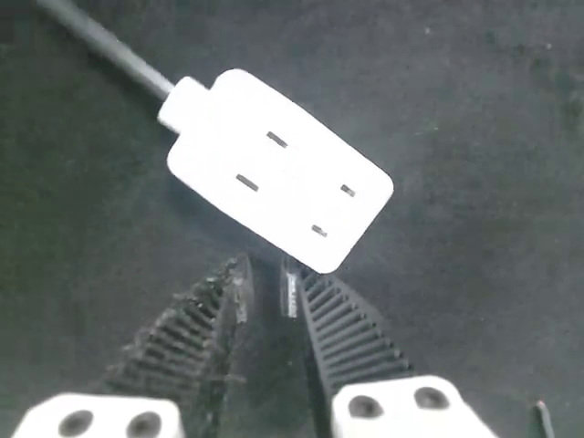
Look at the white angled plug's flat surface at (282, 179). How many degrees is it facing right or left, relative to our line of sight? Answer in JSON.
{"direction": "right", "degrees": 6}
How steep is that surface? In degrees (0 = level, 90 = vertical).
6°
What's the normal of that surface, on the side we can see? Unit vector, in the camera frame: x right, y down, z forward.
[0.13, 0.19, -0.97]
